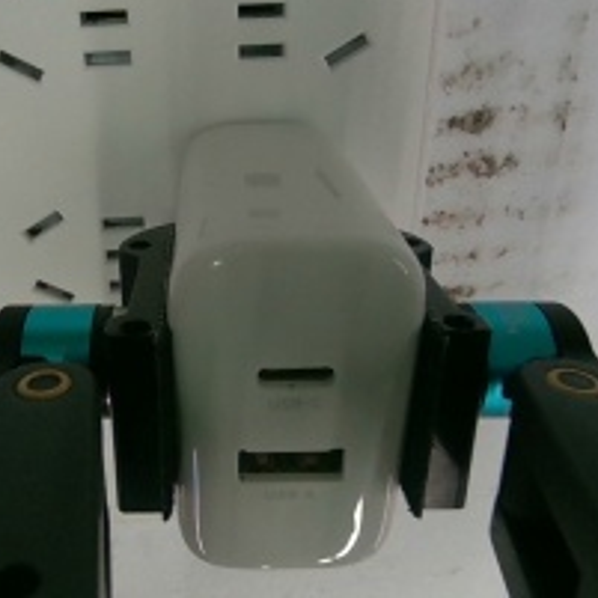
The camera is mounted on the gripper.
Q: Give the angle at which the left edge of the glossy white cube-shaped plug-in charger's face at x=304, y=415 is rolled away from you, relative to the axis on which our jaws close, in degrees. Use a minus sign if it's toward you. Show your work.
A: Normal (right, down, forward): x=0.18, y=0.46, z=-0.87
Line between the fingertips: x=0.99, y=0.00, z=0.15
Result: -2
